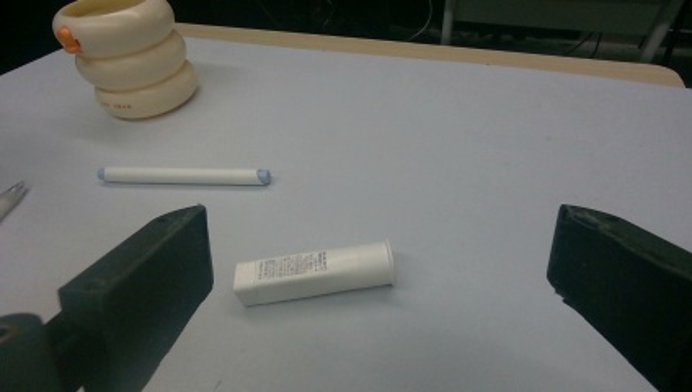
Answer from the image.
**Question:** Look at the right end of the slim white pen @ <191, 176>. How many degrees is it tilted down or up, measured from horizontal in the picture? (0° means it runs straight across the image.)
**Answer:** 1° down

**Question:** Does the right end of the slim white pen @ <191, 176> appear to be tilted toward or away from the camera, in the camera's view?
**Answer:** toward

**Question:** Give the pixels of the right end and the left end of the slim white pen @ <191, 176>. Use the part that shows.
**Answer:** <270, 177> and <98, 174>

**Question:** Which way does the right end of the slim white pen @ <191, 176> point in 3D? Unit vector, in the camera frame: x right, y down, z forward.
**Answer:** x=0.99, y=0.03, z=-0.14

